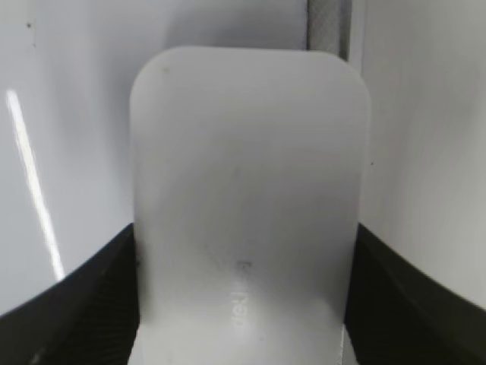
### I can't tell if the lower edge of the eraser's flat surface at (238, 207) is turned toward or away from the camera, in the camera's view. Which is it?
Away.

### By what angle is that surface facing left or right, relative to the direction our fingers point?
3 degrees left.

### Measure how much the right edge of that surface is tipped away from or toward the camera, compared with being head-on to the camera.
2 degrees toward.

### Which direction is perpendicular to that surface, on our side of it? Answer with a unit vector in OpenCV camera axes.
[-0.02, 0.26, -0.96]

